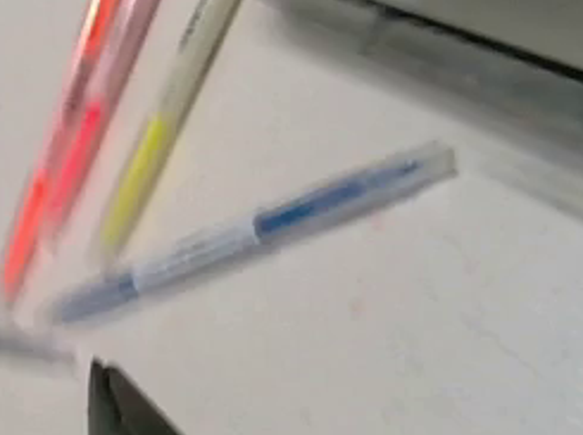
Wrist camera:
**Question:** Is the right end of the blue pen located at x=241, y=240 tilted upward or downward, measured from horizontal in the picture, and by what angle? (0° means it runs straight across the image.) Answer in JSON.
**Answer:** {"direction": "up", "degrees": 22}

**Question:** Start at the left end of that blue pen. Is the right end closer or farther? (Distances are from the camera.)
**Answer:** Closer

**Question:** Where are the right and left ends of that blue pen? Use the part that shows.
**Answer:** x=454, y=155 and x=47, y=316

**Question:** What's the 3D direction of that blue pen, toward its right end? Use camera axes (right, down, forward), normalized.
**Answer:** x=0.79, y=-0.32, z=-0.52

